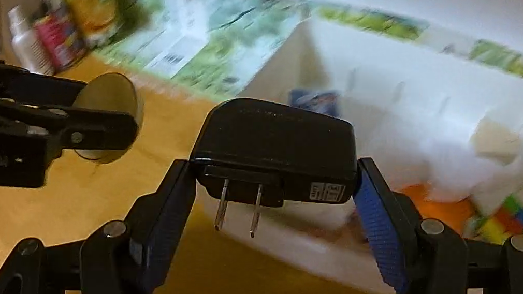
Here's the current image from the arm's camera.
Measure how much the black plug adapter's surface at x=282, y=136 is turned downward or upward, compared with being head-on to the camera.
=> up by 34 degrees
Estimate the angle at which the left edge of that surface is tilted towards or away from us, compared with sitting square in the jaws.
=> 0 degrees
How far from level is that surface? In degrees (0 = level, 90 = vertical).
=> 5 degrees
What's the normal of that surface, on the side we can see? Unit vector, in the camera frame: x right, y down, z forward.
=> [-0.02, -0.54, -0.84]
